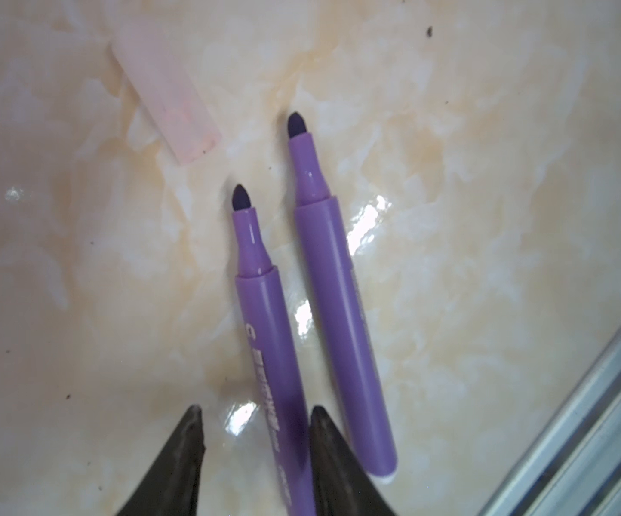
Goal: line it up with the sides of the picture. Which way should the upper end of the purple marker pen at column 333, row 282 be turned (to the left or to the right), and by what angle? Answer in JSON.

{"turn": "right", "degrees": 13}

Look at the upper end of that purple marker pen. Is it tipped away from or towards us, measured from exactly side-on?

towards

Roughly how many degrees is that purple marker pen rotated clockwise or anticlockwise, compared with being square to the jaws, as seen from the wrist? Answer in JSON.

{"direction": "anticlockwise", "degrees": 17}

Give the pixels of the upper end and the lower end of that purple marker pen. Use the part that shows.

column 292, row 113 and column 380, row 481

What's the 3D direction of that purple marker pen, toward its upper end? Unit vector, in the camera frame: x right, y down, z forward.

x=-0.25, y=-0.95, z=-0.21

